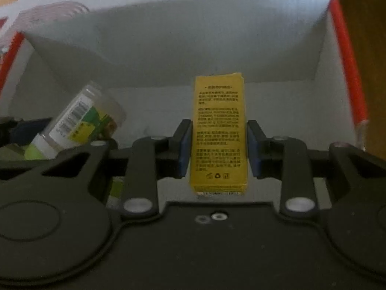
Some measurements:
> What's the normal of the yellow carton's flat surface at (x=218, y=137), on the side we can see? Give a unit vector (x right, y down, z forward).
[-0.18, -0.35, -0.92]
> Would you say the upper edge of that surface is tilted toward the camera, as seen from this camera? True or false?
False
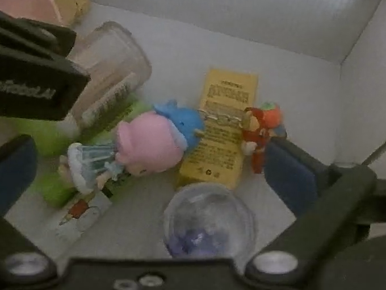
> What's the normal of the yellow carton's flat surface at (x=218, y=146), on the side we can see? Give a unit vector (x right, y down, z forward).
[0.12, -0.37, -0.92]
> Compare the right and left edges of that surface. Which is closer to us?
Left
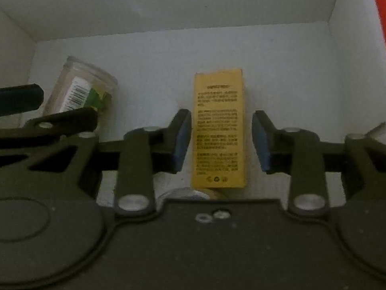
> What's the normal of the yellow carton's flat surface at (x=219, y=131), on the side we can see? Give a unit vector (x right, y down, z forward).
[-0.23, -0.15, -0.96]
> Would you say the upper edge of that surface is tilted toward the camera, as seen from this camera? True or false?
False
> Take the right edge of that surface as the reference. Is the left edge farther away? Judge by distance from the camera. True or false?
True
